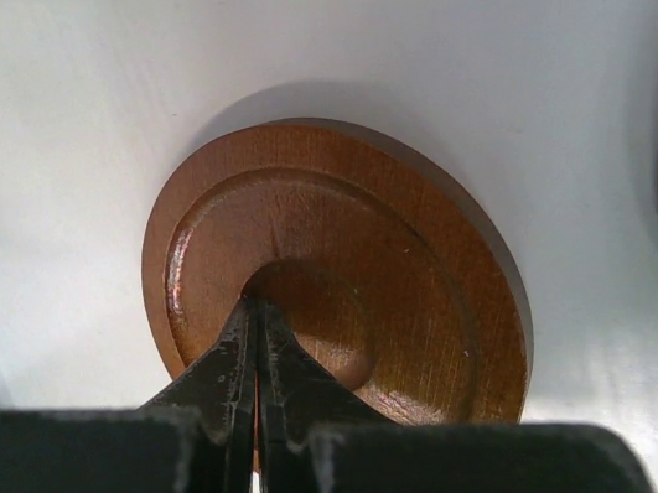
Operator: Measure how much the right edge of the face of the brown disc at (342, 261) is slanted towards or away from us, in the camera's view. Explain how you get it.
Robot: Normal (right, down, forward): [-0.44, 0.27, -0.86]
Result: towards us by 26 deg
